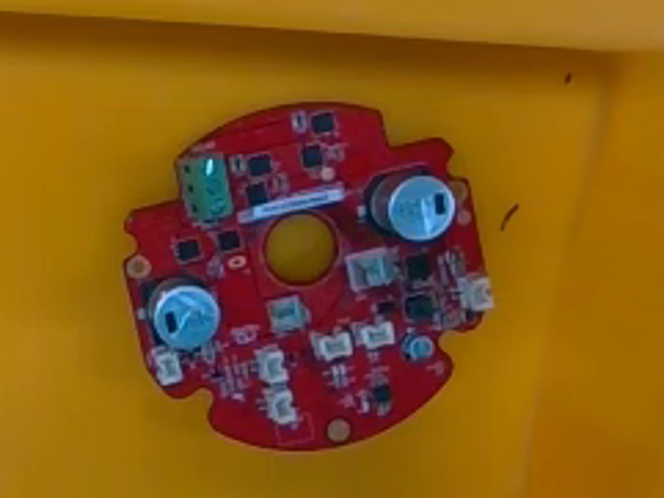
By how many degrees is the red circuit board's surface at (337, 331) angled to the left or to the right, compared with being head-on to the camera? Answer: To the right by 17°
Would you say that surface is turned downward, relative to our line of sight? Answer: Yes
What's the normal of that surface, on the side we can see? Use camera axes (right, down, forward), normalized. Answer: x=0.29, y=0.11, z=-0.95
